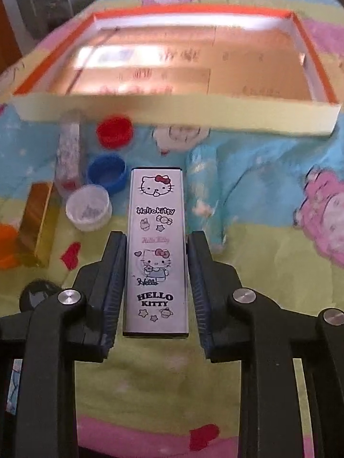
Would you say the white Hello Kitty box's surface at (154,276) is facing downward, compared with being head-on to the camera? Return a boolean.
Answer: false
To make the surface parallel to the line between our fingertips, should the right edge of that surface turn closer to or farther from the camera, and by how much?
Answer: turn it farther from the camera by 2°
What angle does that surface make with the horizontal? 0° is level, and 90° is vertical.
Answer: 10°
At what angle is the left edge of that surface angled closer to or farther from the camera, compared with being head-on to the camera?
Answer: farther by 3°
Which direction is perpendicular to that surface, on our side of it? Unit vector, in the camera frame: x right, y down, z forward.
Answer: [0.01, -0.37, -0.93]
